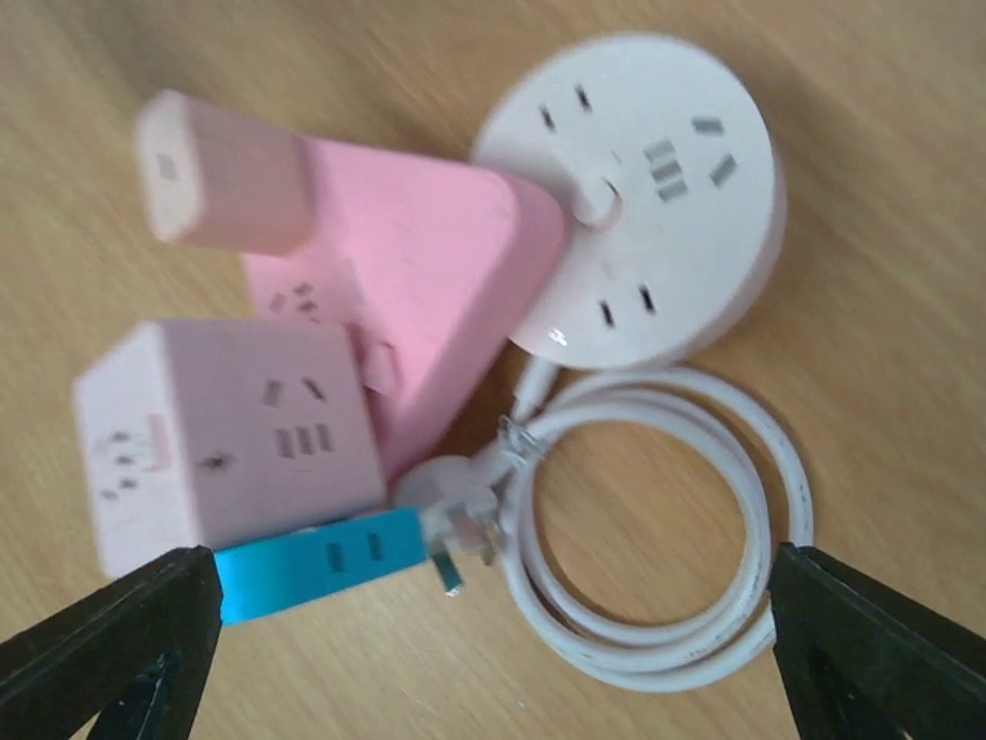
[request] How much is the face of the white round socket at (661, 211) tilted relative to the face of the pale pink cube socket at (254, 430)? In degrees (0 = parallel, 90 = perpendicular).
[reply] 79 deg
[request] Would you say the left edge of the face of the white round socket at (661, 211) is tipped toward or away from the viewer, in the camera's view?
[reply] Away
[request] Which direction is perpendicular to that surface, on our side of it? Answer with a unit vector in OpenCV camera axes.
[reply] x=-0.47, y=0.01, z=-0.88
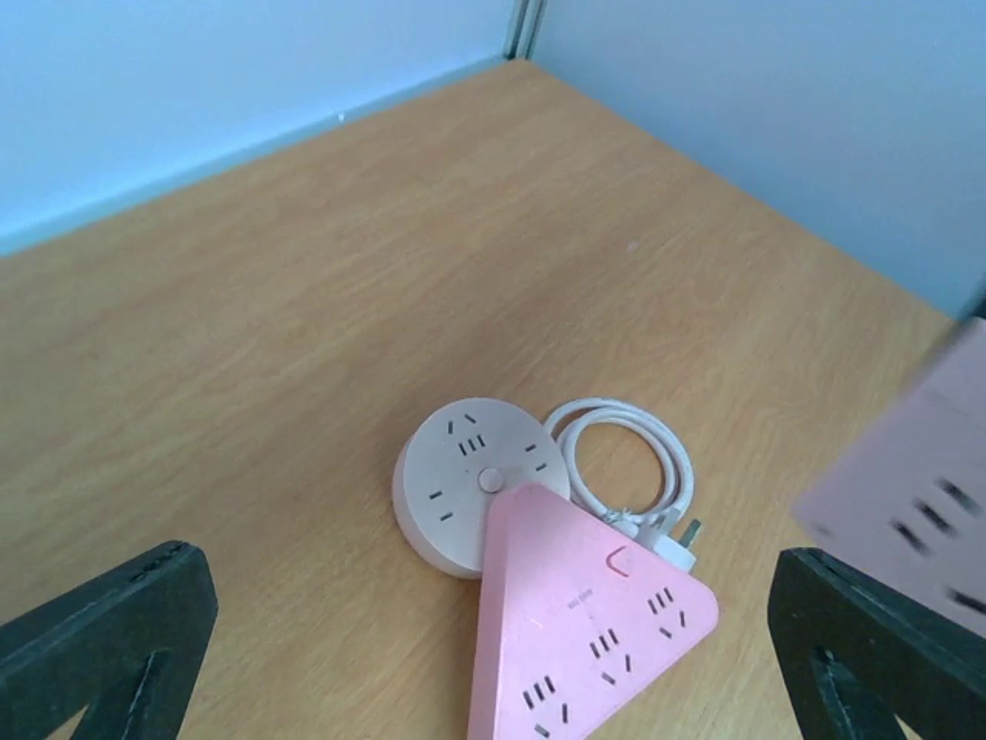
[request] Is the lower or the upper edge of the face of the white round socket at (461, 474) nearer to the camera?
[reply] Lower
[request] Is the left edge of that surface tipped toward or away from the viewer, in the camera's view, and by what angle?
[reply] 17 deg toward
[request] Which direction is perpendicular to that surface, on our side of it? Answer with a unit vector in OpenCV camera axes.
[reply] x=0.33, y=-0.43, z=-0.84
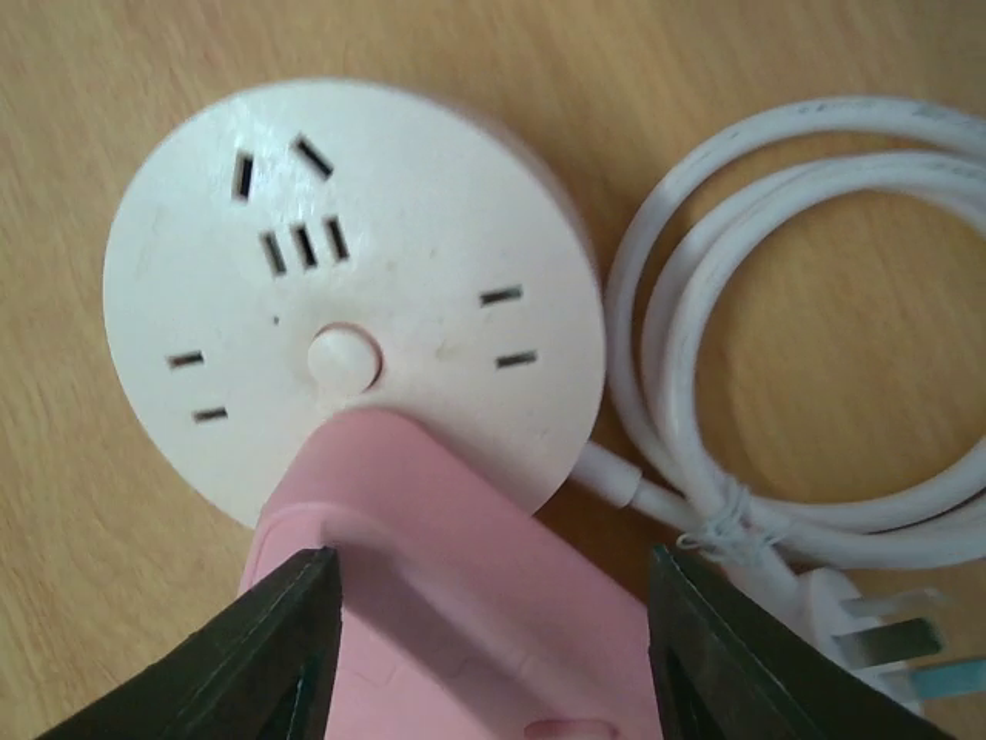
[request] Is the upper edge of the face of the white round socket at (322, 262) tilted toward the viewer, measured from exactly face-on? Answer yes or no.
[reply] Yes
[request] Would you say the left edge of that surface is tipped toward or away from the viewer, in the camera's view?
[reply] Away
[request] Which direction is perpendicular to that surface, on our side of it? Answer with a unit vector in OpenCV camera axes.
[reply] x=-0.11, y=0.39, z=-0.91
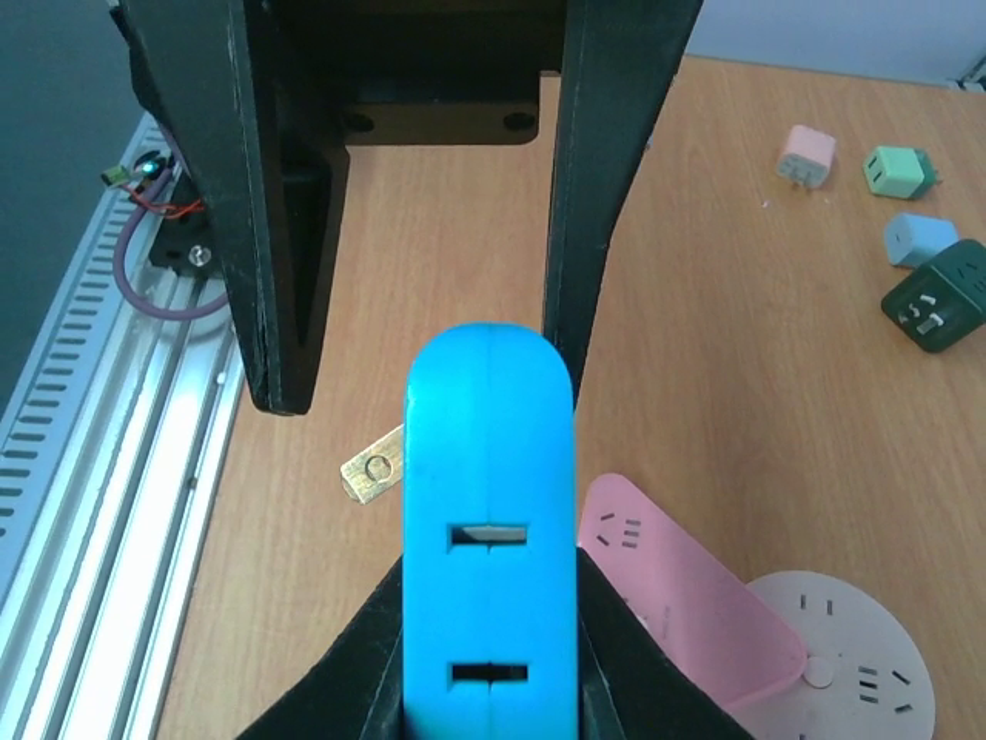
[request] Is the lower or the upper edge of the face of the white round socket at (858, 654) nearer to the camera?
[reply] Lower
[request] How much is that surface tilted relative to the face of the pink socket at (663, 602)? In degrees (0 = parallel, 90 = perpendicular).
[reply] 6 deg
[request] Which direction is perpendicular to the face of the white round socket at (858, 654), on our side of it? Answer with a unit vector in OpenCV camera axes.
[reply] x=-0.14, y=-0.57, z=-0.81
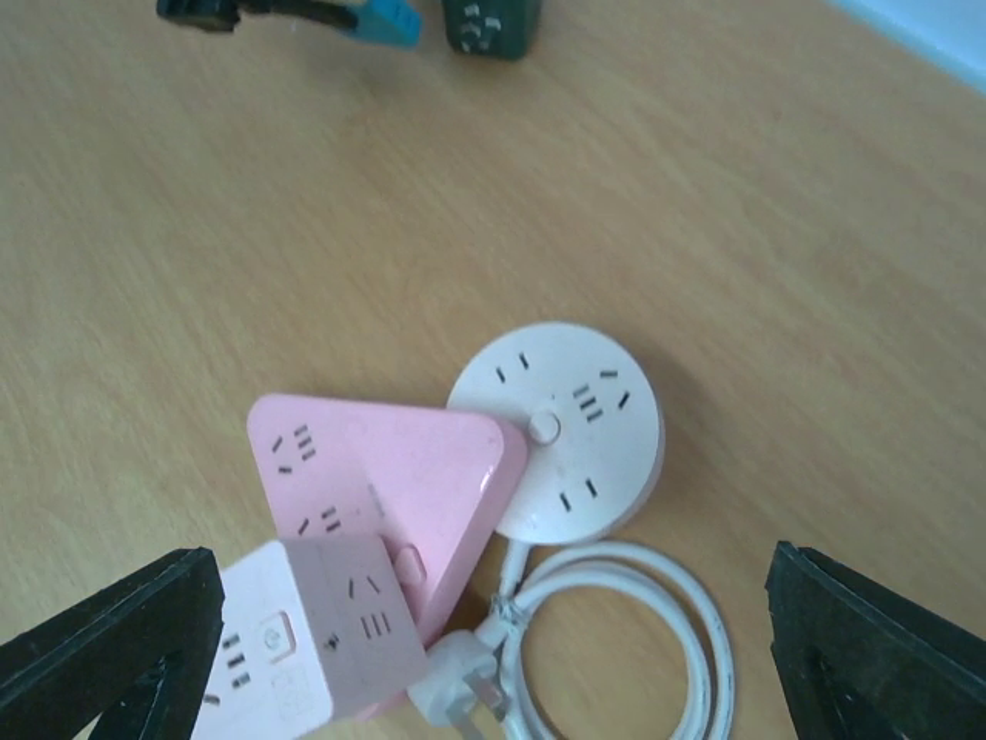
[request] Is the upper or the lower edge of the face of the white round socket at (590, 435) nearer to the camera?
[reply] Lower
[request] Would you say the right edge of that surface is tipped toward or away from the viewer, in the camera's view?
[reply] Toward
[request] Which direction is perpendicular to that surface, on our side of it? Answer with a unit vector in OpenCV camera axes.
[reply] x=-0.31, y=-0.27, z=-0.91
